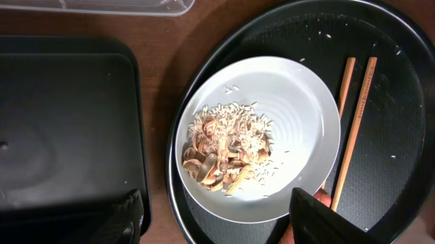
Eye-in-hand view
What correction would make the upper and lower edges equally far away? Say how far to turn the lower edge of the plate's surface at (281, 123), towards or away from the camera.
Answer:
turn it towards the camera by 15°
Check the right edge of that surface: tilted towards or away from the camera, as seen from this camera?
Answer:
away
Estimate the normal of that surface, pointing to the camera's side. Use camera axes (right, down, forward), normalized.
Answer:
[0.21, 0.22, -0.95]
